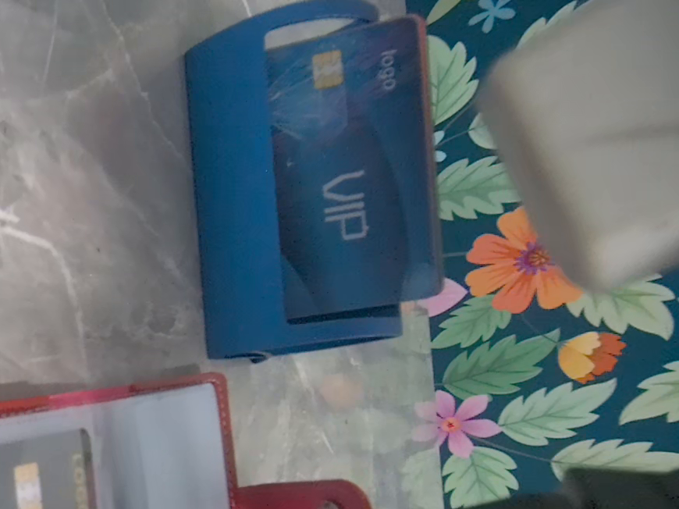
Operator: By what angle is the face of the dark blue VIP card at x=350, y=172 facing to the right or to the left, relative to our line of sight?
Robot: right by 26 degrees
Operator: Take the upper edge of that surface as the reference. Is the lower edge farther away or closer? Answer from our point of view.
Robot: closer
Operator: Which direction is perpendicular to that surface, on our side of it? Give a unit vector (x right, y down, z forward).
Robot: [0.43, -0.24, -0.87]
